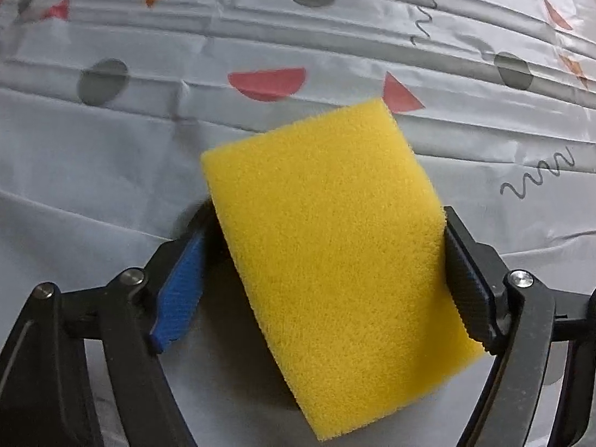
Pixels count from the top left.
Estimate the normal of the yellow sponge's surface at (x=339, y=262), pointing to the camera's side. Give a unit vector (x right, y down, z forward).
x=0.01, y=-0.19, z=-0.98

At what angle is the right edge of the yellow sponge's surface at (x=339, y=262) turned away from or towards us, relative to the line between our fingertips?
5 degrees away from us.

